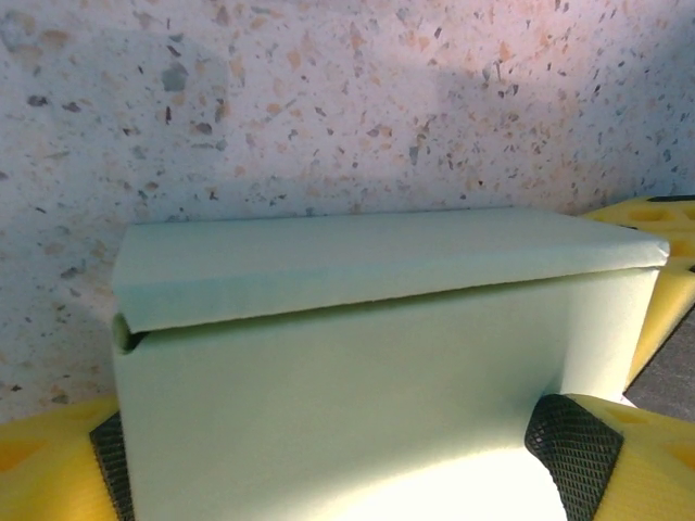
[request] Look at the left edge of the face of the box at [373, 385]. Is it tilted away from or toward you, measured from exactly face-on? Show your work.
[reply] Normal (right, down, forward): x=0.34, y=0.34, z=-0.88
Result: Toward me
